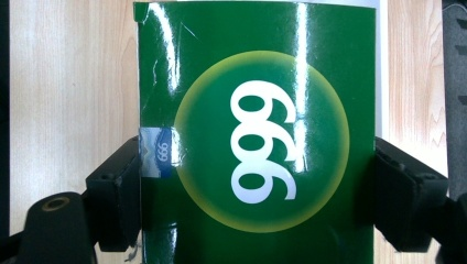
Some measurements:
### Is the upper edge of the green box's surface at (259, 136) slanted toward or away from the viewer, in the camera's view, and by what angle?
Toward the viewer by 4°

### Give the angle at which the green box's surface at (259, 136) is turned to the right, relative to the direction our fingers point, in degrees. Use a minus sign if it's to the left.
2

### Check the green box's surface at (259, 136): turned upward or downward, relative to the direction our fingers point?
Upward

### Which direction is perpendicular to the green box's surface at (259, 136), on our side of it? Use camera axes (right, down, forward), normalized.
[0.04, 0.04, -1.00]

